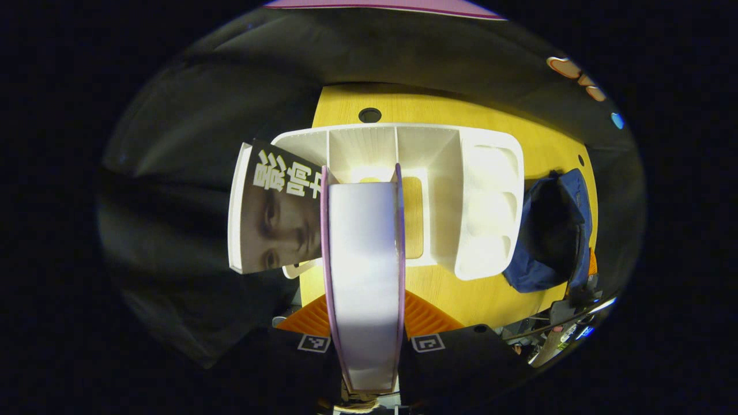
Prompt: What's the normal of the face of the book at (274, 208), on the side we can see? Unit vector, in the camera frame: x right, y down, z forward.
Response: [0.94, 0.00, -0.34]

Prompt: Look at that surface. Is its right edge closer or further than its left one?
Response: further

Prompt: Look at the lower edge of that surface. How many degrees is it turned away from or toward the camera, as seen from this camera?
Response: 0 degrees

